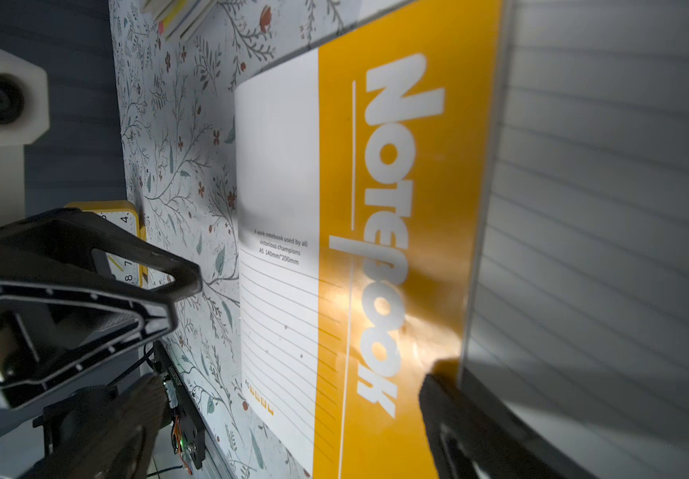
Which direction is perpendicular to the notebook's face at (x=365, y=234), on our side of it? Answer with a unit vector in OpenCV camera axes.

[-0.63, 0.14, -0.76]

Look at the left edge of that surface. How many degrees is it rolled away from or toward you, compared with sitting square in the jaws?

49 degrees away

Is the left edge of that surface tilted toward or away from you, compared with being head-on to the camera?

Away

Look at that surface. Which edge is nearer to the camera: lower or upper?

Upper

